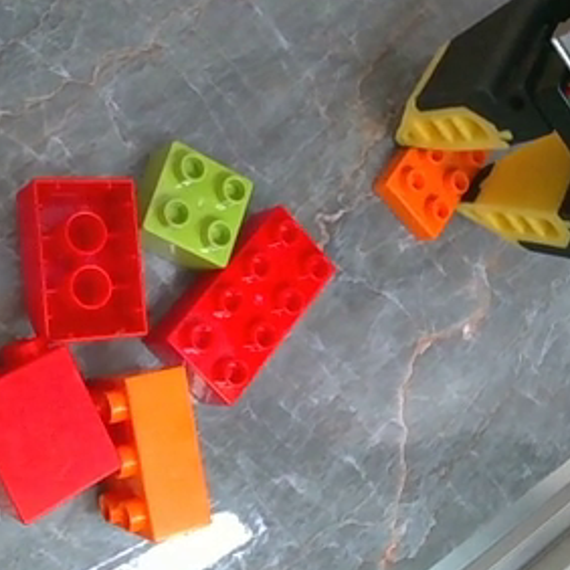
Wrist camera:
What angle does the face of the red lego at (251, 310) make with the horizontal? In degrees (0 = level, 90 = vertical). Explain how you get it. Normal (right, down, forward): [0.56, -0.09, -0.82]
Up: [0.55, -0.10, -0.83]
Result: 1 degree
